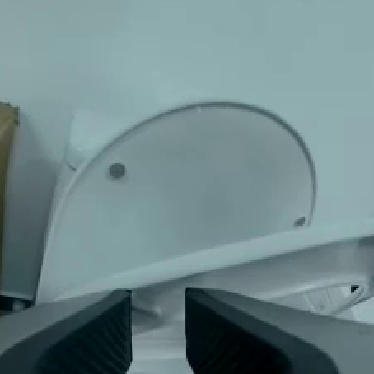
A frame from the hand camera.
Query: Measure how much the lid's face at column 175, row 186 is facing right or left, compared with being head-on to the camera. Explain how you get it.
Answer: Normal (right, down, forward): x=0.35, y=0.46, z=-0.81
Result: 21° right
